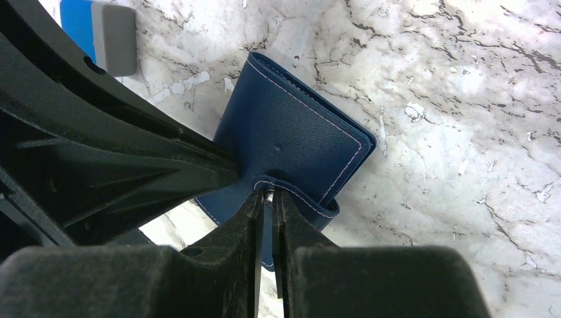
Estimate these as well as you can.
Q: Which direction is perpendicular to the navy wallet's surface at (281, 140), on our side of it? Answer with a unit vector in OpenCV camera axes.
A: x=-0.50, y=0.26, z=-0.82
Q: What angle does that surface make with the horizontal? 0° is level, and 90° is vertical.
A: 3 deg
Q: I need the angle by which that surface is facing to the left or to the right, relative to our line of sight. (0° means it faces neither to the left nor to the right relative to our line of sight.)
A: 31 deg to the left
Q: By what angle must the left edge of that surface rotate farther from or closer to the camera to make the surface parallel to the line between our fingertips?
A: turn it 30 deg closer to the camera
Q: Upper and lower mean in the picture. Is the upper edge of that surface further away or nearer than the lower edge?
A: nearer
